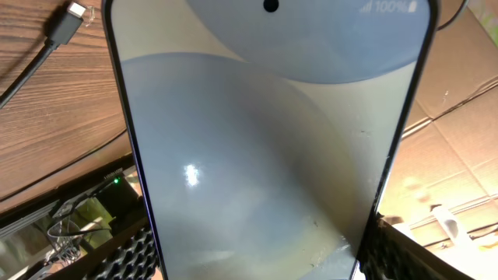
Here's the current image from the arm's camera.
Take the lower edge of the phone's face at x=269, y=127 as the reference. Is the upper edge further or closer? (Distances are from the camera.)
closer

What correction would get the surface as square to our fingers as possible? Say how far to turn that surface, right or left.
turn it 2° right

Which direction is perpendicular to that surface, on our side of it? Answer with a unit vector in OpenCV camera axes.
[-0.04, 0.44, -0.90]

